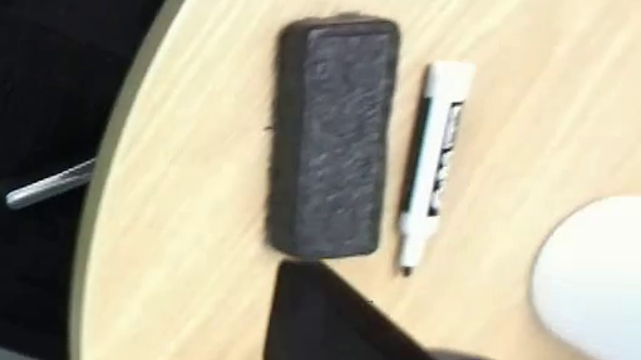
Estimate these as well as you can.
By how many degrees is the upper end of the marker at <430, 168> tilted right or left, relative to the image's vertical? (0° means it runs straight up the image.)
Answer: Right by 12 degrees
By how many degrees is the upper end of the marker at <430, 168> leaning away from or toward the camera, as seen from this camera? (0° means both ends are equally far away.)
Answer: Toward by 11 degrees
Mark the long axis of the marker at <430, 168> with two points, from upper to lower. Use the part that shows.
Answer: <454, 61> and <407, 273>
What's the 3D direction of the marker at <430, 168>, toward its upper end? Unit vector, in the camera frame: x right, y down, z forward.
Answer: x=0.16, y=-0.97, z=-0.21
